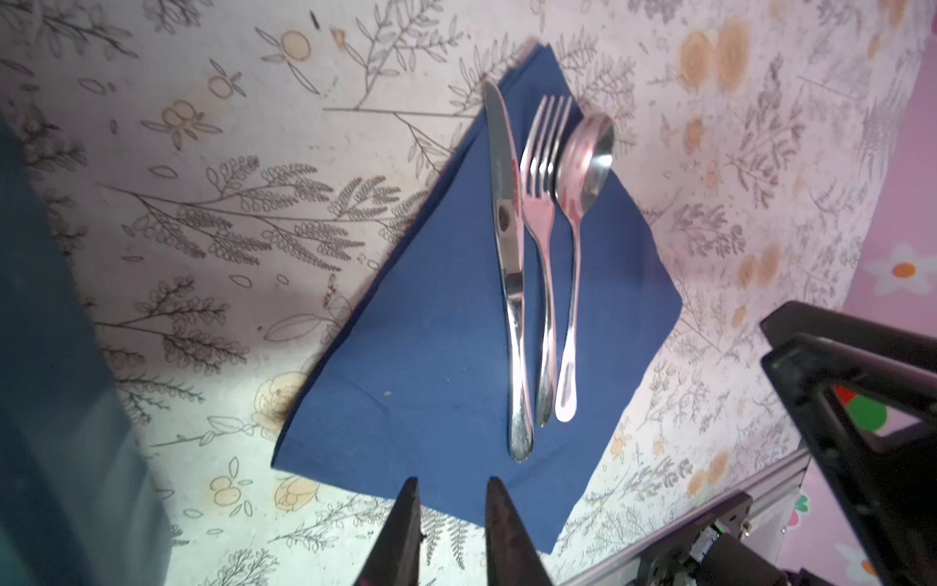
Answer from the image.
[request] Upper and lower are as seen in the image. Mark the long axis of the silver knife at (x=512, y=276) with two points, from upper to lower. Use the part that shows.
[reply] (x=499, y=77) and (x=523, y=461)
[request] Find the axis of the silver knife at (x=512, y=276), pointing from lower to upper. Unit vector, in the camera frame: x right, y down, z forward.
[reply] [-0.11, -0.96, -0.26]
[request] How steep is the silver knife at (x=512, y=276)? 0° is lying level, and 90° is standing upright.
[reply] 1 degree.
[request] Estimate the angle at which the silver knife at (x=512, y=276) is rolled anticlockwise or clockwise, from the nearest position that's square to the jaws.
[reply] 7 degrees anticlockwise.
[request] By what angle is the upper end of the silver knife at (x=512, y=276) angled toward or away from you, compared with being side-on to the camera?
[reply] 17 degrees toward me.
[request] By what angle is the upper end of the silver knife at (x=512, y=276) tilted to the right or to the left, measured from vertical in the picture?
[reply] 4 degrees to the left.
